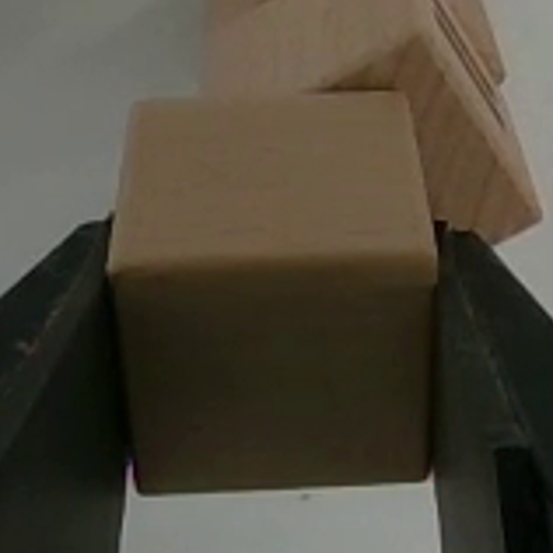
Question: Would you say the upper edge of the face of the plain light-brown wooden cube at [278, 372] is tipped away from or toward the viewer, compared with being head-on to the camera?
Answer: Toward the viewer

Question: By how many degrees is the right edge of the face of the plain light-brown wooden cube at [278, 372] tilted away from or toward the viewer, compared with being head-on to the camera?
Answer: 0°

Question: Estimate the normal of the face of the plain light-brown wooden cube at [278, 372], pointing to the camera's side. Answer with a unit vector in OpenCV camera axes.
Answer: x=0.00, y=0.62, z=-0.78

